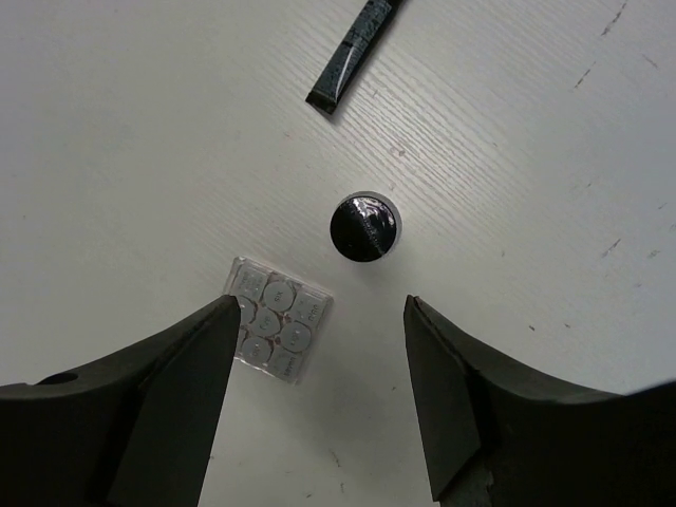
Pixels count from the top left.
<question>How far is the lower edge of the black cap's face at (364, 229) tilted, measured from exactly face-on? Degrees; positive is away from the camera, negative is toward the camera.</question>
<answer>1</answer>
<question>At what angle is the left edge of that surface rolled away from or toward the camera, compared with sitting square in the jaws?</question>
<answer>away by 7°</answer>
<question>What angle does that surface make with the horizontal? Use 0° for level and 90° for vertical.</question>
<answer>1°</answer>
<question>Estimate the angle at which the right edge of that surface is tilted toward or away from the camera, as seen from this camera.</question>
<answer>toward by 4°</answer>
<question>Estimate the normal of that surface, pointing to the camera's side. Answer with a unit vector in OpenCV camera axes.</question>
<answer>x=-0.13, y=0.08, z=-0.99</answer>
